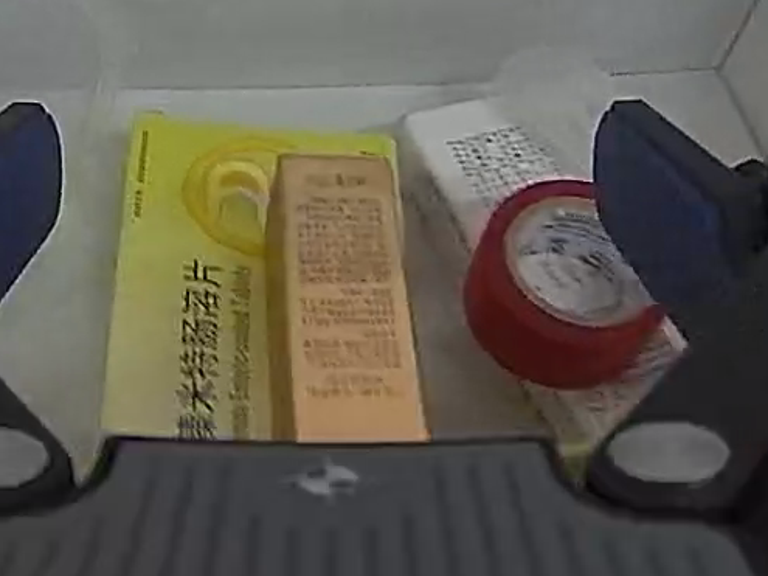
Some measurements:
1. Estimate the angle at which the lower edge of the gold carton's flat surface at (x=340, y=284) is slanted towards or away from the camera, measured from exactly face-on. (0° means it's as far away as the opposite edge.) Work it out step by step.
Normal (right, down, forward): [0.13, -0.56, -0.82]
Result: Towards by 35 degrees
